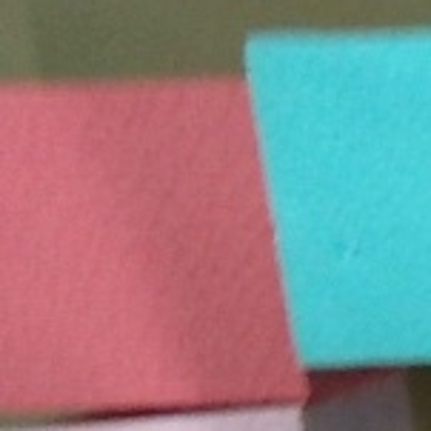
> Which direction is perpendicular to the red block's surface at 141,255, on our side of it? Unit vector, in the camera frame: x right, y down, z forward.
(-0.49, 0.01, -0.87)
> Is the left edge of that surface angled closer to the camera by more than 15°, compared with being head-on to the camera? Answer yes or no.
no
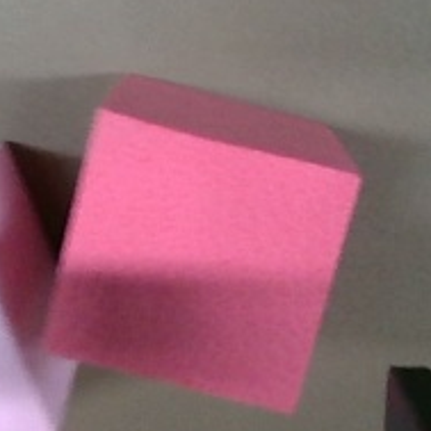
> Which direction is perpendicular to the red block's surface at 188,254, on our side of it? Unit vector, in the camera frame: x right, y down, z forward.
(0.00, 0.27, -0.96)
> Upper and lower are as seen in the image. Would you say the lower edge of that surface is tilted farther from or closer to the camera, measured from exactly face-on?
farther
